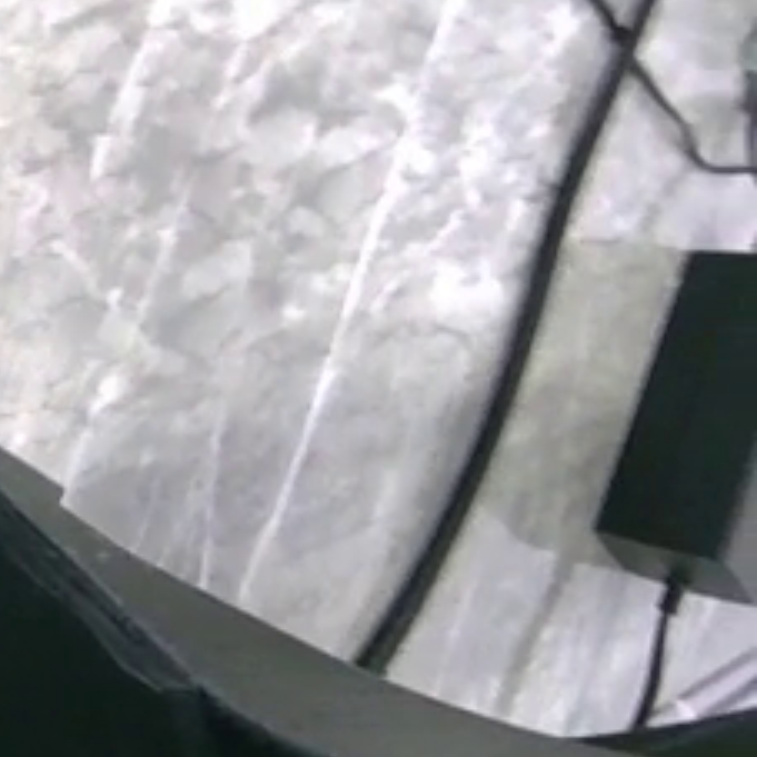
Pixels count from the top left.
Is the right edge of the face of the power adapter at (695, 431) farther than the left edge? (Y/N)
N
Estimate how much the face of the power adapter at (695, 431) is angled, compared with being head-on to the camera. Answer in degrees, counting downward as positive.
-18
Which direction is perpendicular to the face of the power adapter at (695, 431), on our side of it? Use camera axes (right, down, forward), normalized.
x=-0.39, y=-0.33, z=-0.86
